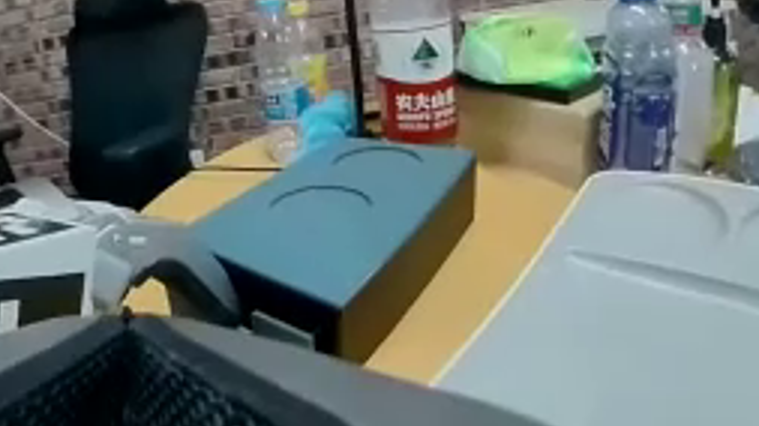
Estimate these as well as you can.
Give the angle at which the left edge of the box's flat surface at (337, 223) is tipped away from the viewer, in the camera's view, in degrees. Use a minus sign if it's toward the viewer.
3

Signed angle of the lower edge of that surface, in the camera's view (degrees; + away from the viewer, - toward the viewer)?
-59

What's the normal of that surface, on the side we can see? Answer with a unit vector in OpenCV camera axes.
x=0.00, y=-0.87, z=-0.49

